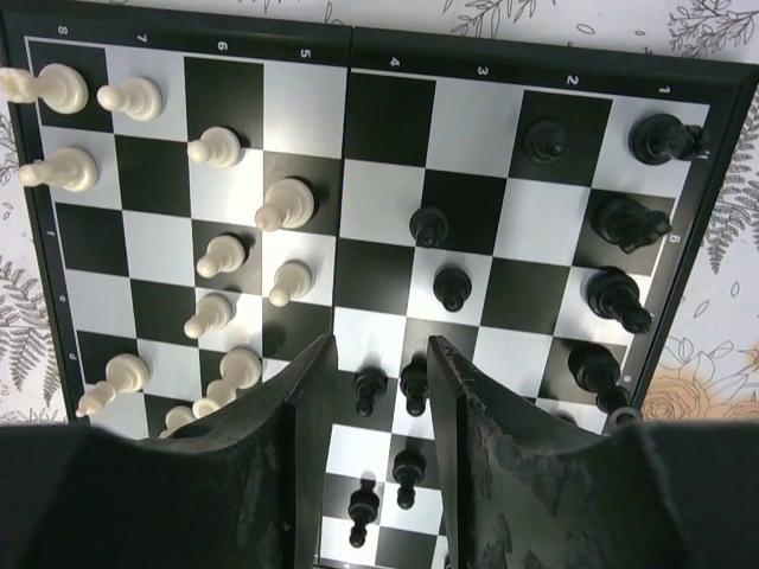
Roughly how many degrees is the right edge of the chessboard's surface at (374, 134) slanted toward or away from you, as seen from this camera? Toward by 8 degrees.
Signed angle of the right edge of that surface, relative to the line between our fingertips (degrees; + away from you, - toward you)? -6
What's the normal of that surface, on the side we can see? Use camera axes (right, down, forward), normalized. x=-0.12, y=0.35, z=-0.93
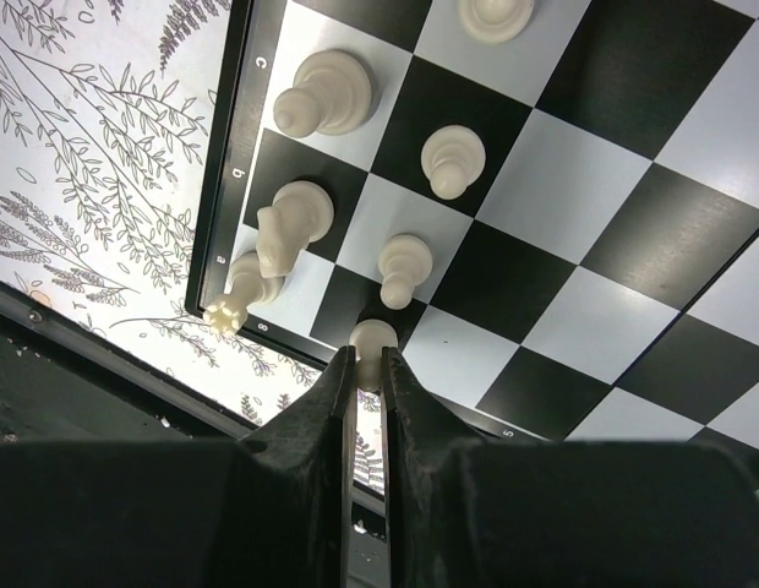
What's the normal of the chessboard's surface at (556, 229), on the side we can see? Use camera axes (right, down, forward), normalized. x=-0.21, y=0.51, z=-0.83
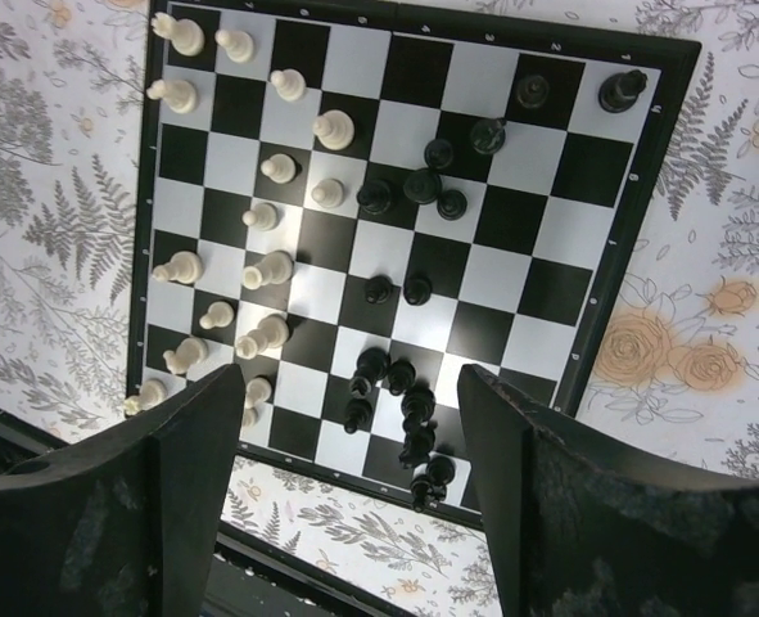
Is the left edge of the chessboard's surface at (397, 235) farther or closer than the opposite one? Farther.
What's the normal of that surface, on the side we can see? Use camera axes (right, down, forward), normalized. x=-0.19, y=0.23, z=-0.95
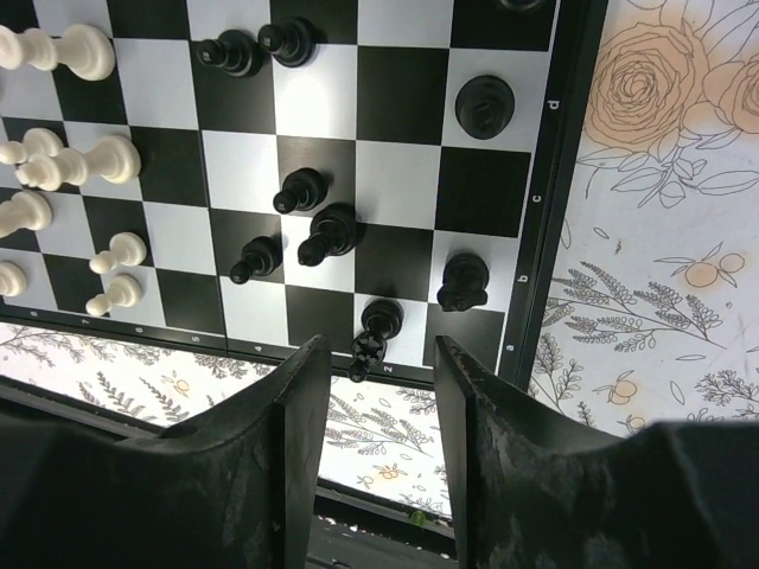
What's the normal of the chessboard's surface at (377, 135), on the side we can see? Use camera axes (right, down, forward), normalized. x=-0.21, y=0.41, z=-0.89
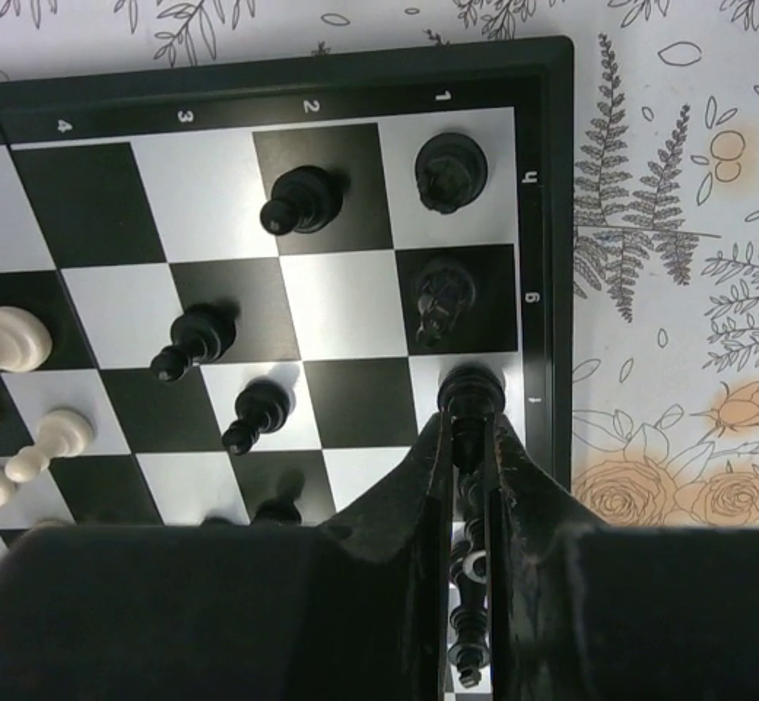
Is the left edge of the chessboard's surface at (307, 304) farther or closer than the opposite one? Farther.
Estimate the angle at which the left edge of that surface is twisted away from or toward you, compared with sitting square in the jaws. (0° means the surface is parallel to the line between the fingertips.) Away by 3 degrees.
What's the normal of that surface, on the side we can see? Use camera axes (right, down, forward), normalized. x=-0.19, y=0.44, z=-0.88
